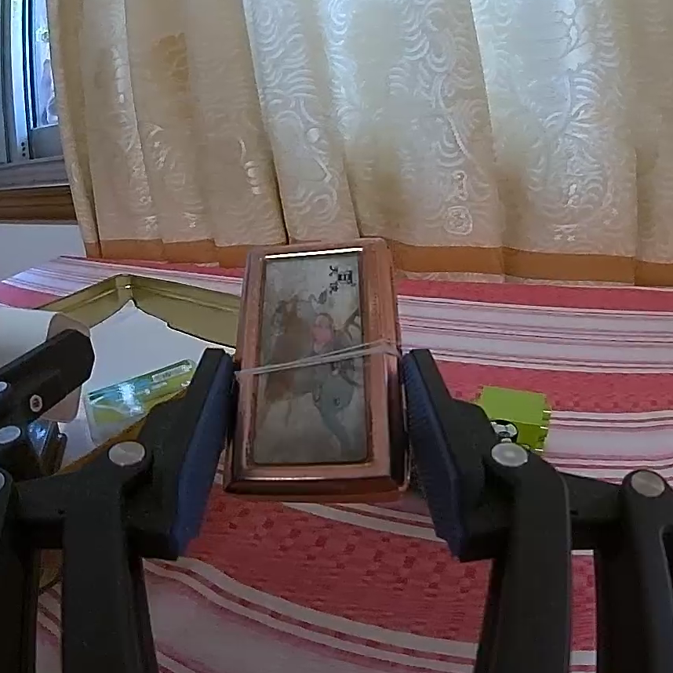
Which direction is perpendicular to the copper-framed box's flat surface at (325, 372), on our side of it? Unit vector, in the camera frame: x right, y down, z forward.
x=-0.12, y=-0.48, z=-0.87
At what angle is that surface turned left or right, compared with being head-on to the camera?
Left by 9 degrees
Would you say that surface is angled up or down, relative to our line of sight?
Up
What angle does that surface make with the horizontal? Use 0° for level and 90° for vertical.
34 degrees
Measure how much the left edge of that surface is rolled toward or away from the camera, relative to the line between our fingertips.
Away by 9 degrees
